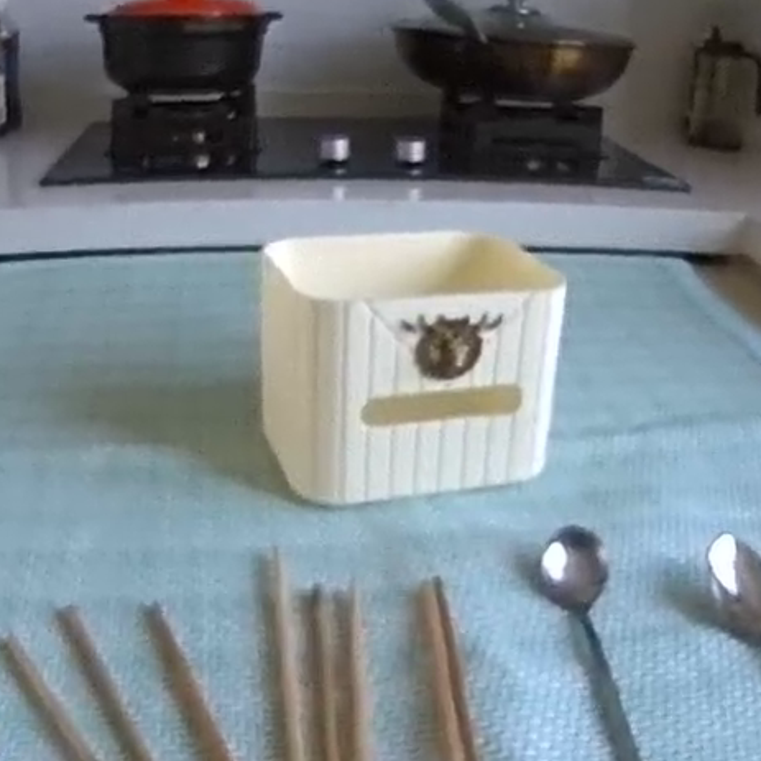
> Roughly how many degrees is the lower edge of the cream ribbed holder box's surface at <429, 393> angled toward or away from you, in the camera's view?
26 degrees away.
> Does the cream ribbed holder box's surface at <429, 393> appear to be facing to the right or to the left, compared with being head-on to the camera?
Right.
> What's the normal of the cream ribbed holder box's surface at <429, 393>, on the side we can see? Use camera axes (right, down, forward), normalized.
[0.30, 0.40, -0.87]
